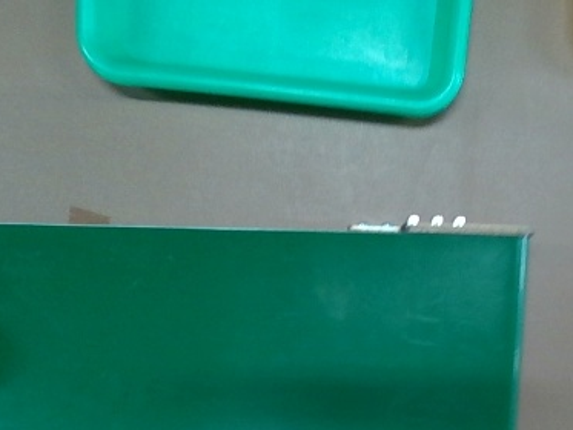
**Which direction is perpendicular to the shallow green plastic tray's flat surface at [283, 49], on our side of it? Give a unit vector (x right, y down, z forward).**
[-0.16, -0.10, -0.98]

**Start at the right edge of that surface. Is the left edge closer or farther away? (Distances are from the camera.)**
farther away

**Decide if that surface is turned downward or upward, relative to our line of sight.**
upward

